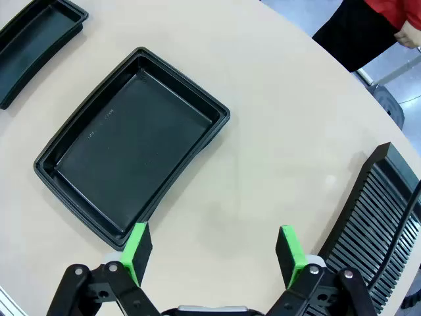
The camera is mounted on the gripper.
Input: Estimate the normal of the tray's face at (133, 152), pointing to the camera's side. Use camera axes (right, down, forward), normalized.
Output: (0.16, -0.17, -0.97)
